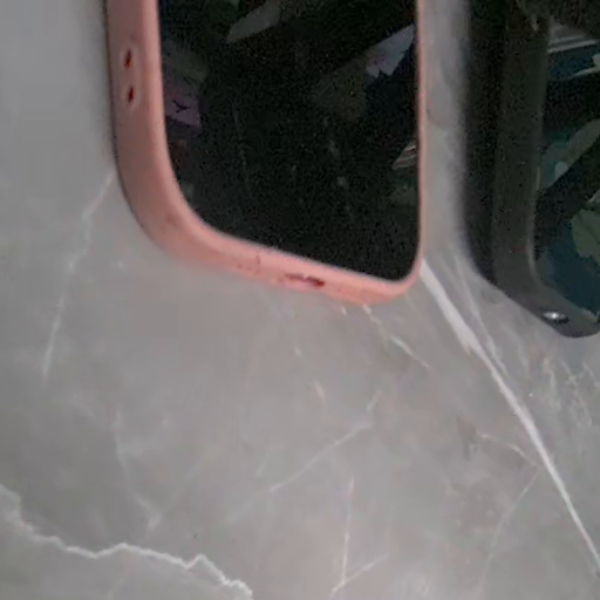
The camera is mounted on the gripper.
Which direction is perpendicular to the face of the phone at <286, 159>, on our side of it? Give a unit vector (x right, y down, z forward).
(0.74, -0.22, -0.64)
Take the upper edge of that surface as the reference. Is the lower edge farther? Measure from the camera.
No
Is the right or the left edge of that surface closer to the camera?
Left
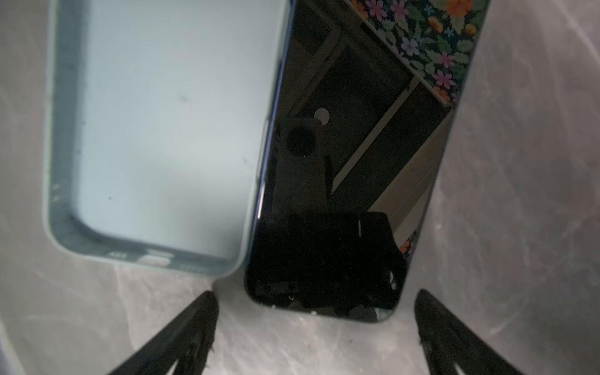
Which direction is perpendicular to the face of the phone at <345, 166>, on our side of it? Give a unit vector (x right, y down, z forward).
(0.04, 0.18, -0.98)
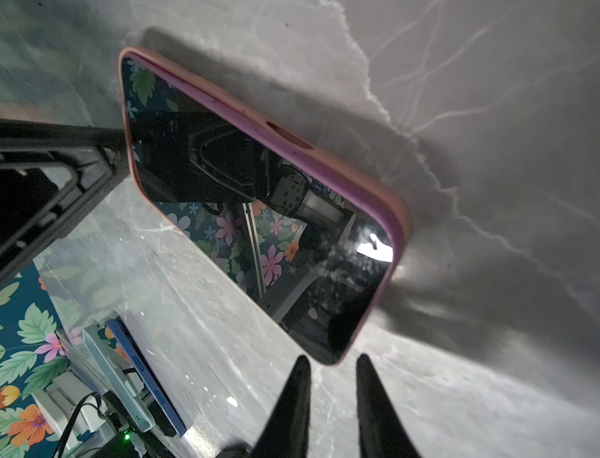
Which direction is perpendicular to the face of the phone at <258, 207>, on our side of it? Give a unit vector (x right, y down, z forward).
(-0.56, 0.32, -0.76)
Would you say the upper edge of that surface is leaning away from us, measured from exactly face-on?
No
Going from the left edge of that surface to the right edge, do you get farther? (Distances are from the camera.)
No
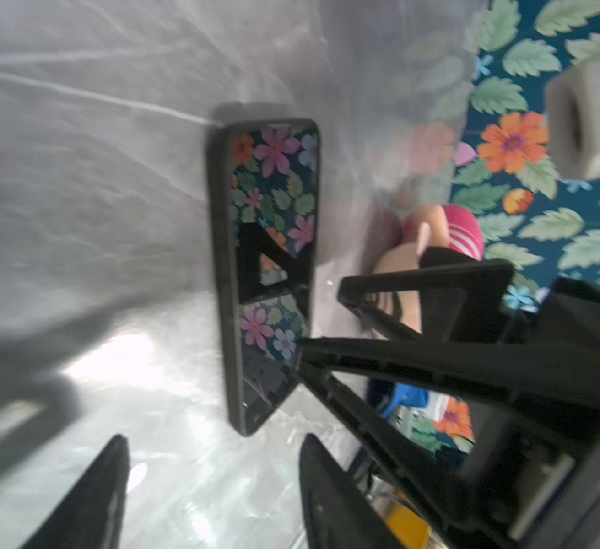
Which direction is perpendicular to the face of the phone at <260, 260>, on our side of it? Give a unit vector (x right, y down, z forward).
(0.81, 0.22, -0.55)
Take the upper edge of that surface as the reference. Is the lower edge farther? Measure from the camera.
Yes
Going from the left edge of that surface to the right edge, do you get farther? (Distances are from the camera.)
Yes
